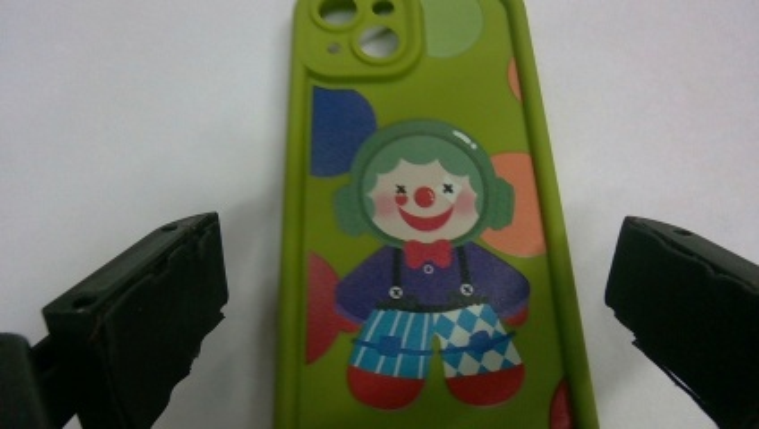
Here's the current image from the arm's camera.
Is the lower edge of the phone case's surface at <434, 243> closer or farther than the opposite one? closer
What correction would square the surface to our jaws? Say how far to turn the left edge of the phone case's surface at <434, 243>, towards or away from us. turn it towards us by 1 deg
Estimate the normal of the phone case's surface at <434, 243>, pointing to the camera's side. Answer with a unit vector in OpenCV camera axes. x=-0.01, y=-0.28, z=-0.96
